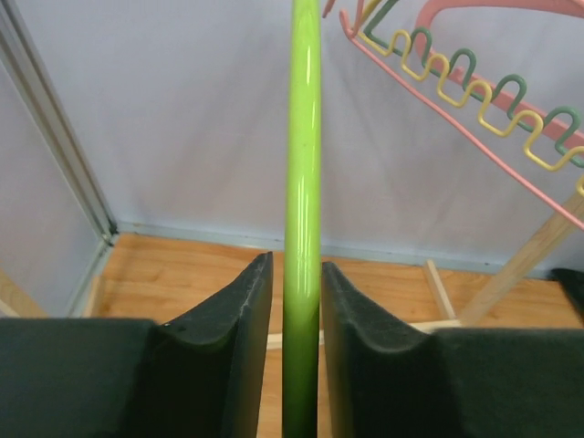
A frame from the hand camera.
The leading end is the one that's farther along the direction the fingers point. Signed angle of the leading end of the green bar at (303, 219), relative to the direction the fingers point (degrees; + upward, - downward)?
22
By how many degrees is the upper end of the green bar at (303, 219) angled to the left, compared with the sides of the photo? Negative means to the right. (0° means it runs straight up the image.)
-1
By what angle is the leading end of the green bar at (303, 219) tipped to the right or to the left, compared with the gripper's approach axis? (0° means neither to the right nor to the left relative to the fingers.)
0 degrees
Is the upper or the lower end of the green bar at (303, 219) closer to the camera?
lower
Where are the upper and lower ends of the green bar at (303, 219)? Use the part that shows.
(306, 0) and (300, 437)
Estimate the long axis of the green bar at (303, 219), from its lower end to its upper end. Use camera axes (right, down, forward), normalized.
[0.02, -0.95, 0.32]
